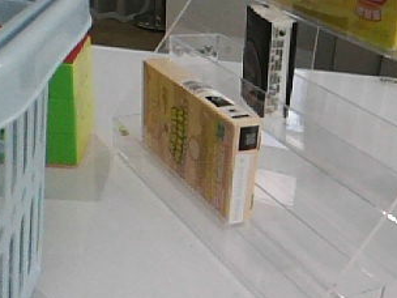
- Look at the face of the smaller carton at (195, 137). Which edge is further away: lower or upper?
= lower
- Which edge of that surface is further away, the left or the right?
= left
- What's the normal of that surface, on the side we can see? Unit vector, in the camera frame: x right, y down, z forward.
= x=-0.88, y=0.13, z=-0.46
